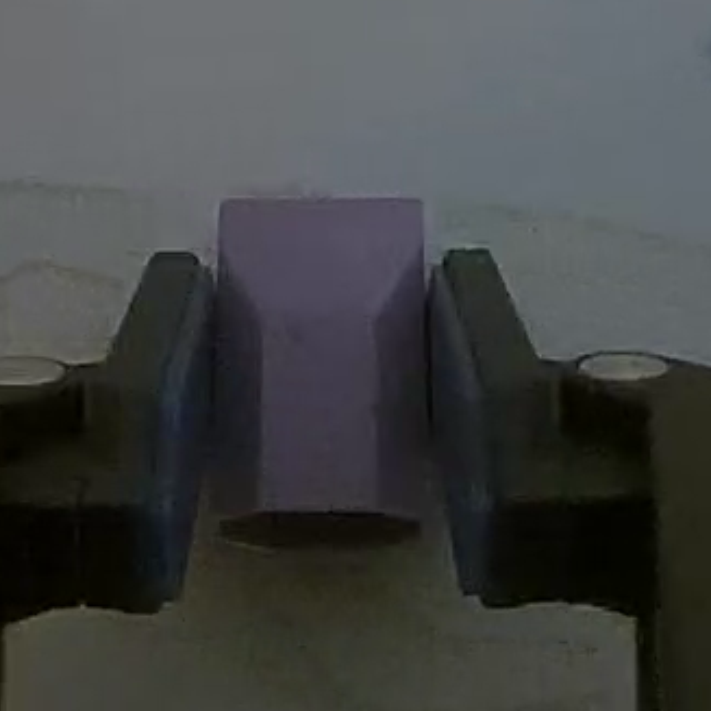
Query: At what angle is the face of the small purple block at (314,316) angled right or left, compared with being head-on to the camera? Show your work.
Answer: Normal (right, down, forward): x=0.03, y=-0.42, z=-0.91
Result: right by 1°
